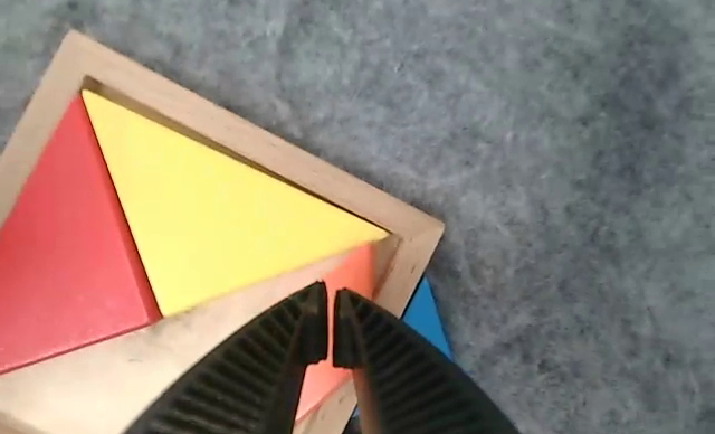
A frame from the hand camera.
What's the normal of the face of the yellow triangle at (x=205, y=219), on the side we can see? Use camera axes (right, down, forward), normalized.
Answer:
[0.09, 0.02, -1.00]
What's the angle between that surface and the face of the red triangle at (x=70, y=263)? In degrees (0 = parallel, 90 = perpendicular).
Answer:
3°.
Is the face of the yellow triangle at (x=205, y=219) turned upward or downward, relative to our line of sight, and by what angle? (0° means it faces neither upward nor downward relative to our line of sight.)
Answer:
Downward by 1°.
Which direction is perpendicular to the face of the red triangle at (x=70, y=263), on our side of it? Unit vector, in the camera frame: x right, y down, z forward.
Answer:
[0.05, -0.02, -1.00]
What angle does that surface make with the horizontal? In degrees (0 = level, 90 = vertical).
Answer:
3°.
